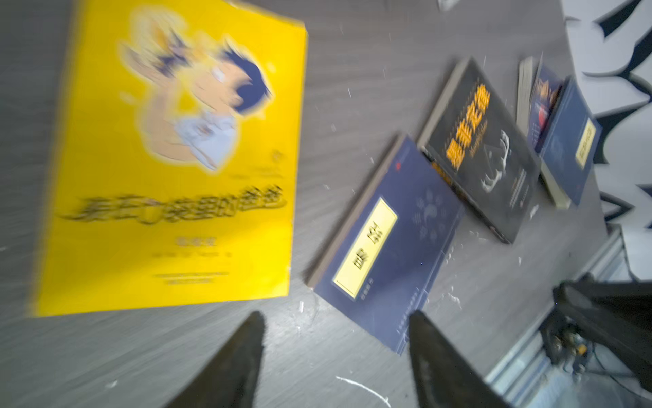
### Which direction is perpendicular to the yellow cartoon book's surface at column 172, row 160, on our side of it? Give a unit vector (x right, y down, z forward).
(0.35, -0.01, -0.94)

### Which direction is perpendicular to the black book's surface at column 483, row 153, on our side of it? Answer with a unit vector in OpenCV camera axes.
(0.37, 0.02, -0.93)

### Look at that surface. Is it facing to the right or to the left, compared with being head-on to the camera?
right

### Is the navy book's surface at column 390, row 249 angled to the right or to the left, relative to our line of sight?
right

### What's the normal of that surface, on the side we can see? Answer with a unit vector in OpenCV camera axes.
(0.44, -0.01, -0.90)

